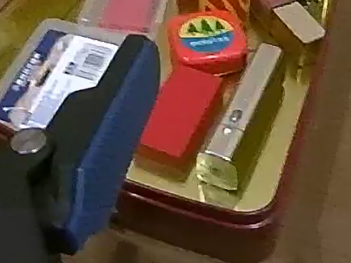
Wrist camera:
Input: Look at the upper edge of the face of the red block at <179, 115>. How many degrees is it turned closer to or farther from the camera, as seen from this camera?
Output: farther by 34 deg
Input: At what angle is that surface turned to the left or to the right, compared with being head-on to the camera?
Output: left by 7 deg
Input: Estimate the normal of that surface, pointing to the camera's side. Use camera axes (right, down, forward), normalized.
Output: [-0.11, -0.52, -0.84]
